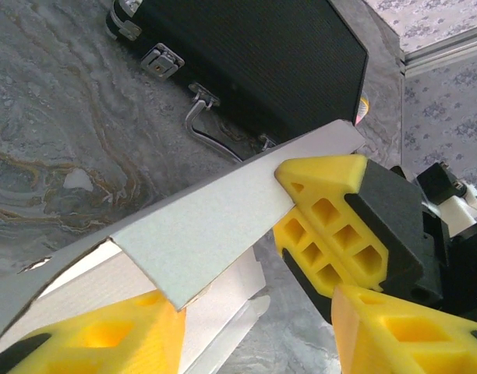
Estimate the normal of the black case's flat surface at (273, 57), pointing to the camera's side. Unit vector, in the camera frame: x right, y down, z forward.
(0.60, -0.06, -0.80)

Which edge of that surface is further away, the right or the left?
right

